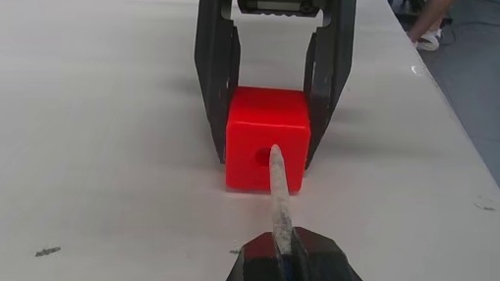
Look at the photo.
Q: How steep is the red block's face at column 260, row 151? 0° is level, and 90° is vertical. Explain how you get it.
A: Normal (right, down, forward): (-0.03, 0.48, -0.88)
Up: (0.02, -0.81, -0.59)
Result: 83°
